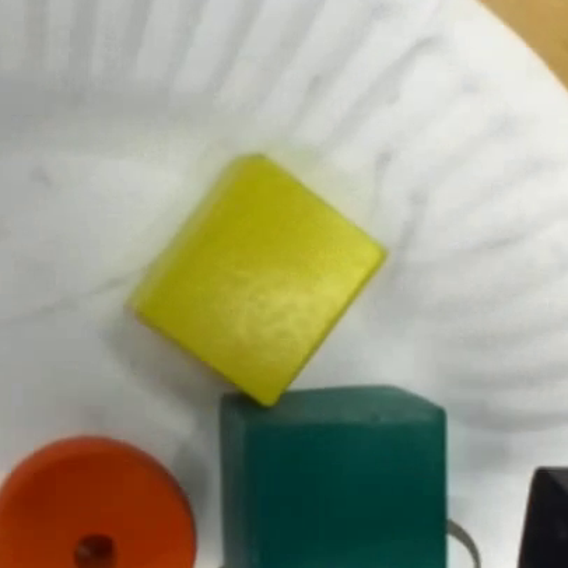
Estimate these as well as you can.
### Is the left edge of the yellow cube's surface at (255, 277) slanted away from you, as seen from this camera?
nope

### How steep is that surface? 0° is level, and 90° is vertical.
5°

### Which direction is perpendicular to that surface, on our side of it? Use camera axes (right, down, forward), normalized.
[0.21, 0.08, -0.97]

